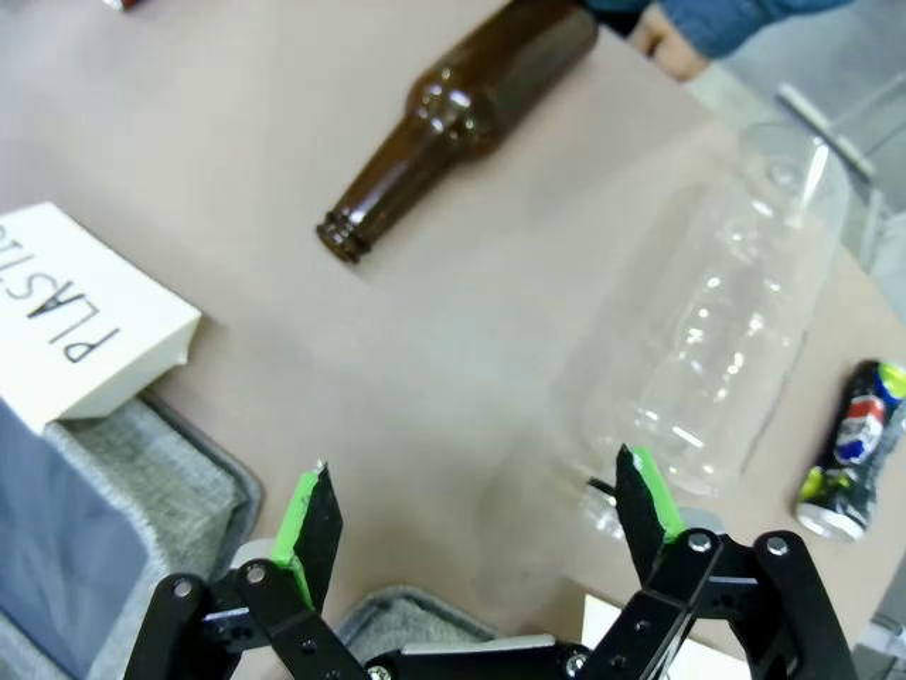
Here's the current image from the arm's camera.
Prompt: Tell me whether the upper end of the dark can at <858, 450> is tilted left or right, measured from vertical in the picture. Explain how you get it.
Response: Ends: upper <889, 363>; lower <819, 534>
Result: right

